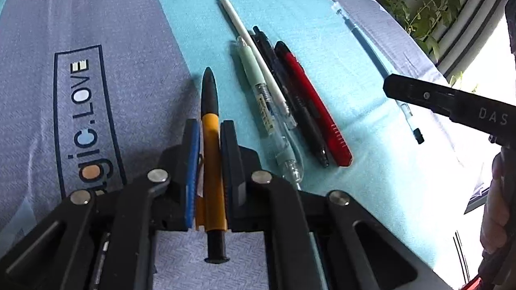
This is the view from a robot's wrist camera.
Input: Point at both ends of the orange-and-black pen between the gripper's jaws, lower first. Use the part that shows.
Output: (218, 263) and (207, 67)
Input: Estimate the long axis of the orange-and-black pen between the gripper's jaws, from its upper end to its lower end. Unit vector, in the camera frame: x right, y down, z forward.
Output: (0.17, 0.82, -0.55)
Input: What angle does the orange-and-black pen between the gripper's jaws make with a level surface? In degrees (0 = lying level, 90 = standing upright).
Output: 10°
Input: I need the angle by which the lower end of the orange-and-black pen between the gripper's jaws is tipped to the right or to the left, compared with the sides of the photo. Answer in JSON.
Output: {"direction": "right", "degrees": 3}
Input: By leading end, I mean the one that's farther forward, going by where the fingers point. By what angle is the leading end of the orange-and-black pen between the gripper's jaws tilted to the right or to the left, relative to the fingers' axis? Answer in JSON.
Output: {"direction": "left", "degrees": 2}
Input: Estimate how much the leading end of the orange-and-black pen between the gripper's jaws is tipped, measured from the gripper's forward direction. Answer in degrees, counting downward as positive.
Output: -21
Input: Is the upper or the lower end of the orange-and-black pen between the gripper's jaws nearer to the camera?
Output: Lower
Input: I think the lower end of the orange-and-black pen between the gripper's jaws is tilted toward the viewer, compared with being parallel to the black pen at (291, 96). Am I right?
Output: Yes
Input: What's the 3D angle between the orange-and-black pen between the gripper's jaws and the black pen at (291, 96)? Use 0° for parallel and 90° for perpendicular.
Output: 20°
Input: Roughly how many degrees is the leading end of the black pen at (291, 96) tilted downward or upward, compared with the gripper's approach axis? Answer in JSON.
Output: {"direction": "up", "degrees": 35}
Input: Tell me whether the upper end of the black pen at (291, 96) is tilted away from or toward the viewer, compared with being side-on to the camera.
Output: Away
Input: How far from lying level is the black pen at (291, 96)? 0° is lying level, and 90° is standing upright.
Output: 0°
